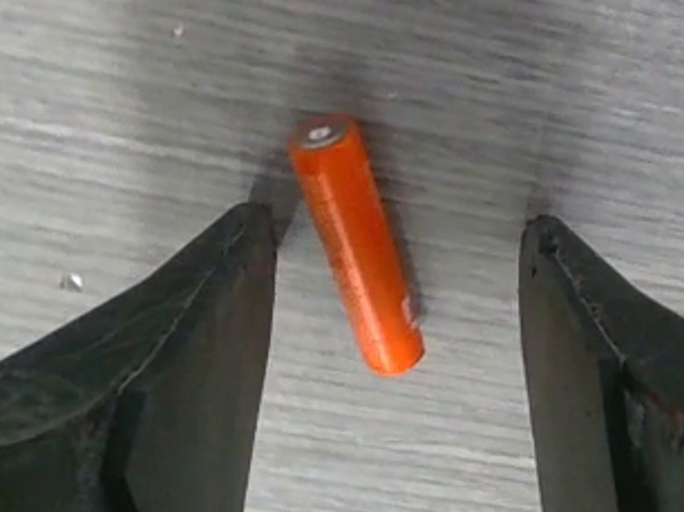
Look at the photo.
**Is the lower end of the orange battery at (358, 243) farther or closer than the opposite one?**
farther

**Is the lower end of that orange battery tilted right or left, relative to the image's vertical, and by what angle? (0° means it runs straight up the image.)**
right by 18°

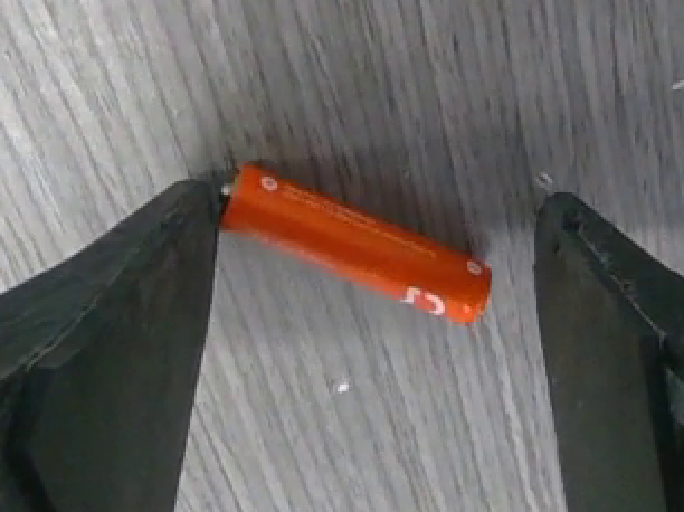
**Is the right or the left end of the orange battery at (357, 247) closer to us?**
left

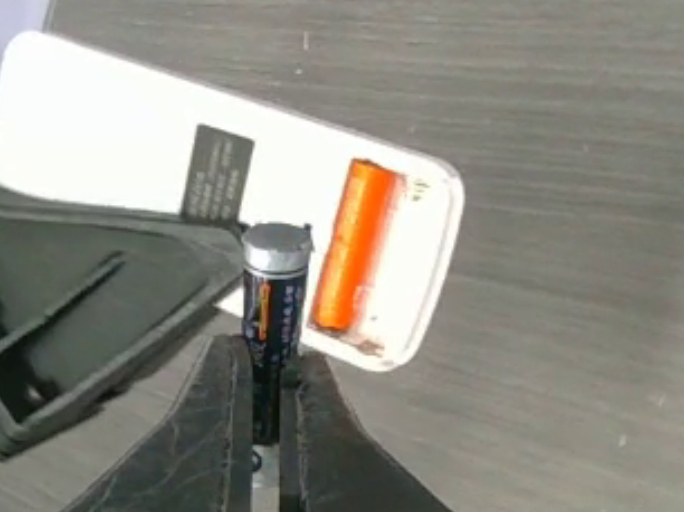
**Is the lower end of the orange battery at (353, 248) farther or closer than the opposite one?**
farther

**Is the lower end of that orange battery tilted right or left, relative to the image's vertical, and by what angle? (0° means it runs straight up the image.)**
left by 16°

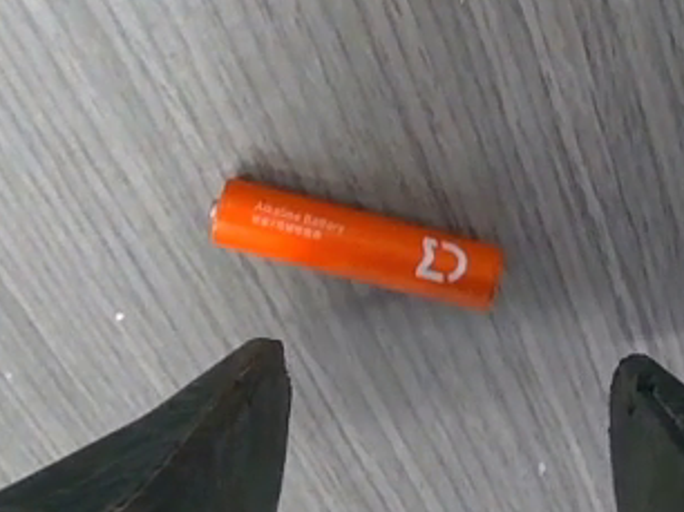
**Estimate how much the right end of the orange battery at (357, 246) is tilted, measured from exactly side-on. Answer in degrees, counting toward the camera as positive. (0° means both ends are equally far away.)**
1

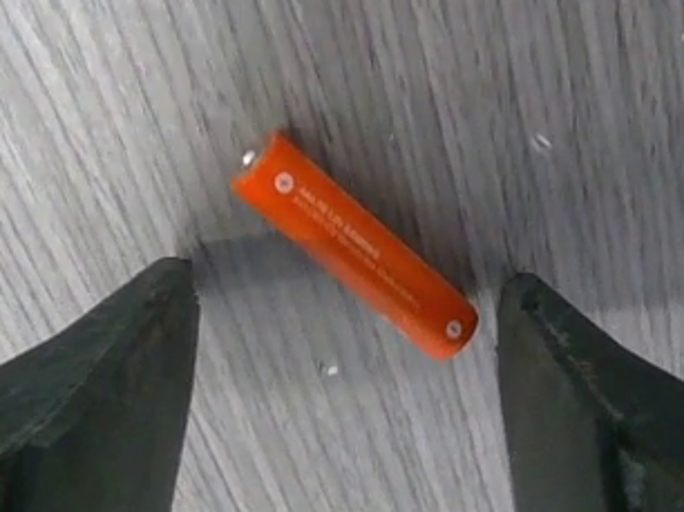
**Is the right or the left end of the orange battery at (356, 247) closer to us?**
left

